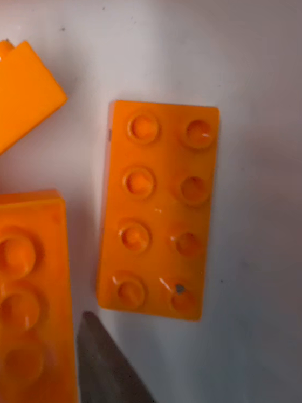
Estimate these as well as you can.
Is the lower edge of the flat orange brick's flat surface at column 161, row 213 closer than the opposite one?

No.

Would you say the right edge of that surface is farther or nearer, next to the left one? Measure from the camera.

Farther.

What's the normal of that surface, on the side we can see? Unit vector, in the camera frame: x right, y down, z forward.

[0.27, 0.22, -0.94]

